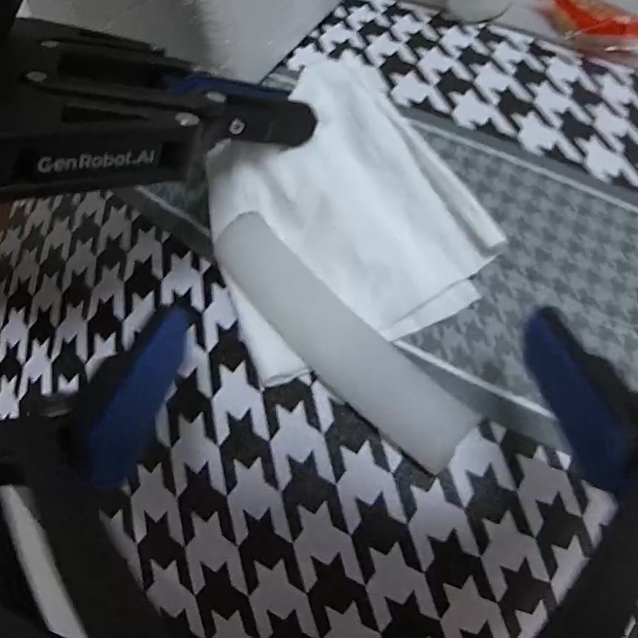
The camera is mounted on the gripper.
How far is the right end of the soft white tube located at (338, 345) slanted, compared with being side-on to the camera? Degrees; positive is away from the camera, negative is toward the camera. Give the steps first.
Ends: right (458, 453); left (226, 227)
Axis, left to right (right, down, forward): x=0.65, y=0.66, z=-0.37
Result: -20

